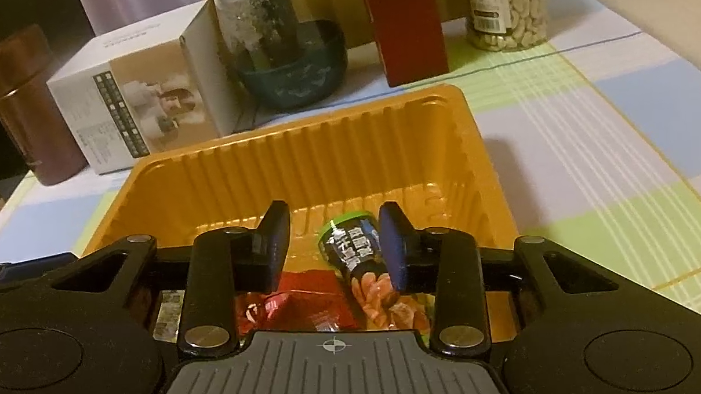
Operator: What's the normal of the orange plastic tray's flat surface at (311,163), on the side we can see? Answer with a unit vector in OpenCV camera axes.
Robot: x=-0.09, y=0.48, z=-0.87
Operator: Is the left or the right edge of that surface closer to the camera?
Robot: Right
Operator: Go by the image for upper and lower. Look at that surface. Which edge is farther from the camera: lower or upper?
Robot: Lower
